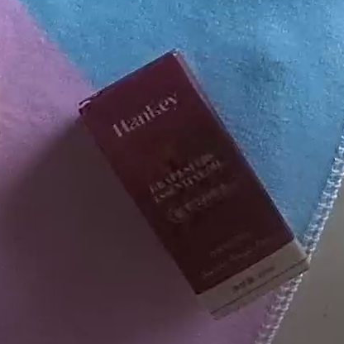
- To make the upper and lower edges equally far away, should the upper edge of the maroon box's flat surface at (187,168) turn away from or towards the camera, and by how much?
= turn it 7 degrees away from the camera
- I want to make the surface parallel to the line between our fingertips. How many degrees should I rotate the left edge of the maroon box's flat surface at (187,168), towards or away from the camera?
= turn it 5 degrees towards the camera
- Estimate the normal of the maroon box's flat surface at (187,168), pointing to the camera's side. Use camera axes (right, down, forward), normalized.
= [-0.06, 0.13, -0.99]
